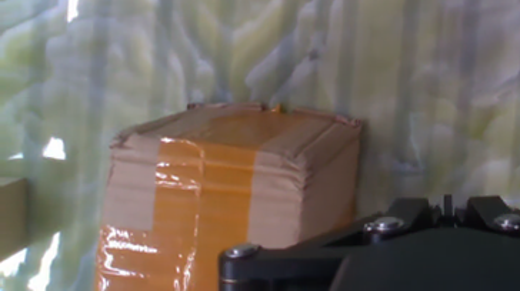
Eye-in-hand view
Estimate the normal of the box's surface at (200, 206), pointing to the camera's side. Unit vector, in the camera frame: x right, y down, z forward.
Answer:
[-0.30, 0.20, -0.93]
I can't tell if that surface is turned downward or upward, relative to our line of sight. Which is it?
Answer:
down
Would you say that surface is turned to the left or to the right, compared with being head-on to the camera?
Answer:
left
